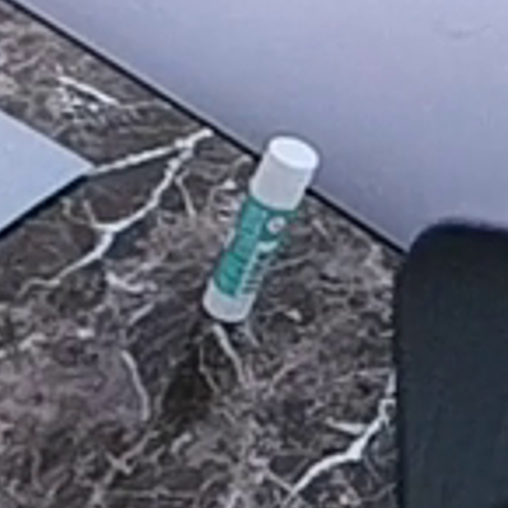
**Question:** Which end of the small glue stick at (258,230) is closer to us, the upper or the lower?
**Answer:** Upper

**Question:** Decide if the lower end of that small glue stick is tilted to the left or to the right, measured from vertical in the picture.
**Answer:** Left

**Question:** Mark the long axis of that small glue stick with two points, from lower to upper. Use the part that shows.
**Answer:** (220,321) and (300,141)

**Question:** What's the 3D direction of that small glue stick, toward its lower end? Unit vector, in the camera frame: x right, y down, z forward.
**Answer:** (-0.33, 0.78, 0.54)

